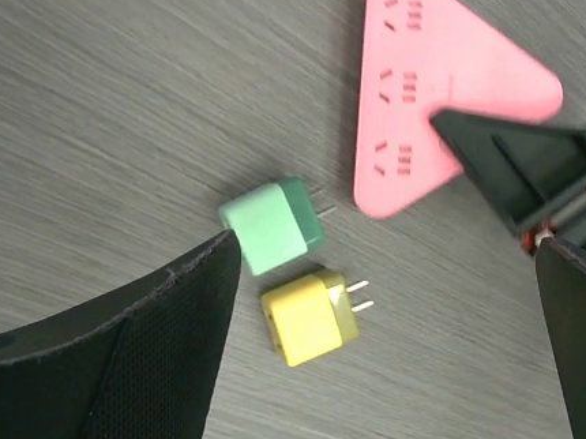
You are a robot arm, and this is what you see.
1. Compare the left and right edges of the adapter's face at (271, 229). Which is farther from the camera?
Right.
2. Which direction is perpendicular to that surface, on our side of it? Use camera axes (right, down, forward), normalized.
[0.26, 0.10, -0.96]
